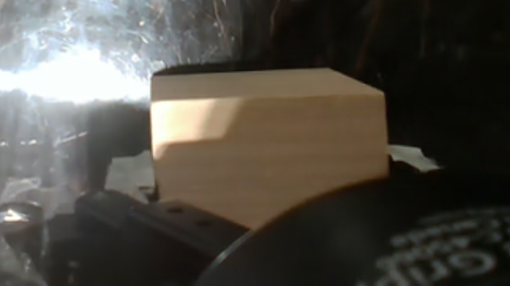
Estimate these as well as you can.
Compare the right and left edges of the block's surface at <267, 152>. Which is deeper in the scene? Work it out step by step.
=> Normal (right, down, forward): x=0.16, y=0.20, z=-0.97
Result: the right edge
